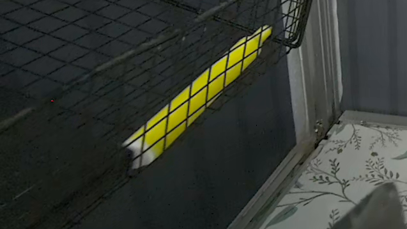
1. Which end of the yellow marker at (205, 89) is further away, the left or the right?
Right.
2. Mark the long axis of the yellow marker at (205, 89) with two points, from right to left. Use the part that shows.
(271, 28) and (125, 163)
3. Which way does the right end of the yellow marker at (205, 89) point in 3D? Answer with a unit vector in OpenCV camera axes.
x=0.47, y=-0.59, z=0.66
